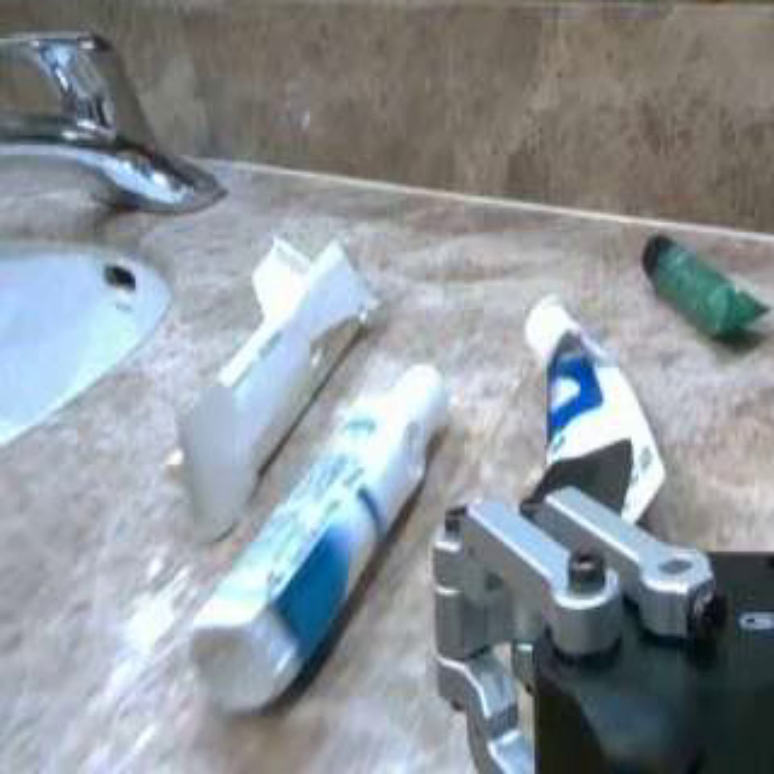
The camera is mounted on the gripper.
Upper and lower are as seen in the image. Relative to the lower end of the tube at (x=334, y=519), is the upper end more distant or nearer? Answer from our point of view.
More distant.

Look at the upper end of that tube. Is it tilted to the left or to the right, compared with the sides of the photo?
Right.

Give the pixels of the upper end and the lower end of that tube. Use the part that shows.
(x=434, y=369) and (x=213, y=699)

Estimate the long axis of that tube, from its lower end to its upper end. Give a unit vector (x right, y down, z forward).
[0.46, -0.52, 0.72]

